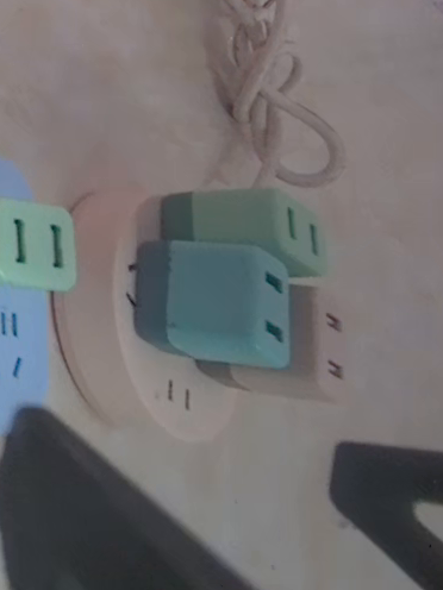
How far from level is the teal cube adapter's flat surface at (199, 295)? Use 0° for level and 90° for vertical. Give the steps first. Normal (right, down, forward): [-0.41, -0.28, -0.87]
Up: [0.90, -0.03, -0.43]
Result: 89 degrees.
